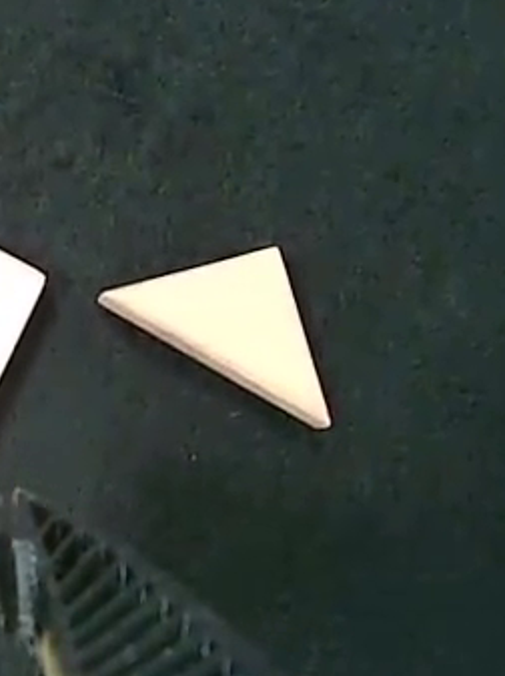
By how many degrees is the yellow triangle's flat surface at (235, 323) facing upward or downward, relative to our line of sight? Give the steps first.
Normal (right, down, forward): [0.27, -0.08, -0.96]
Result: up by 5 degrees

